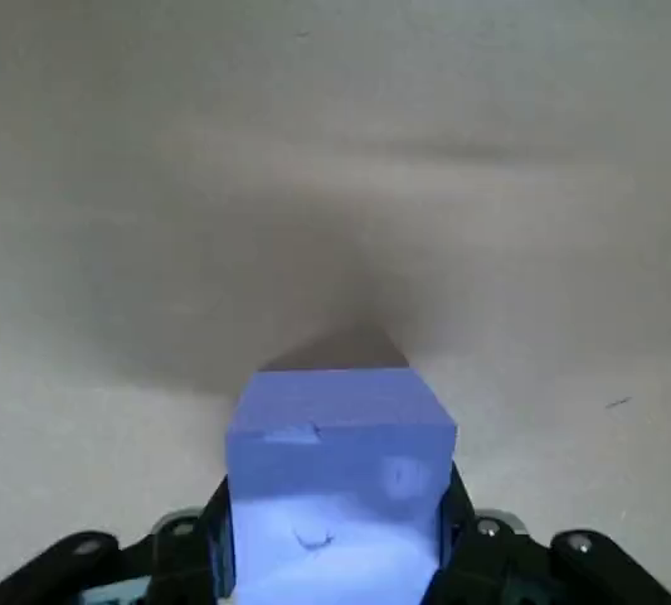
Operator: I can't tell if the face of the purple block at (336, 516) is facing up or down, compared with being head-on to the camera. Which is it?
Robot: Down.
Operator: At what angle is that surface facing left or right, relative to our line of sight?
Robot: Right by 3°.
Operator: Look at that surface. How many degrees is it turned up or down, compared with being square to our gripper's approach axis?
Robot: 0°.
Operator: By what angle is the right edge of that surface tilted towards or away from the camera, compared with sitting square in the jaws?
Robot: Away from the camera by 7°.
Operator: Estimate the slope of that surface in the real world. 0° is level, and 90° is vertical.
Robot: 0°.
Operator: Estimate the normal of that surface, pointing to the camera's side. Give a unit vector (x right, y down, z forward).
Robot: [0.04, 0.12, -0.99]
